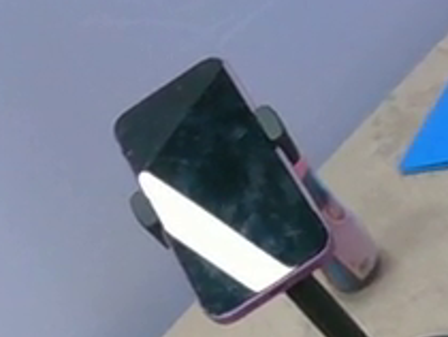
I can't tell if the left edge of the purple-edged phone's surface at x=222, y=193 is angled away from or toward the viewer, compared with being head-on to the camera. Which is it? Away
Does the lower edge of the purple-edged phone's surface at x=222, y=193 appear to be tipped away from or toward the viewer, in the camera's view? Toward
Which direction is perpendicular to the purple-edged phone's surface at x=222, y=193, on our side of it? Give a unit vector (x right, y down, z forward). [-0.43, -0.53, -0.74]
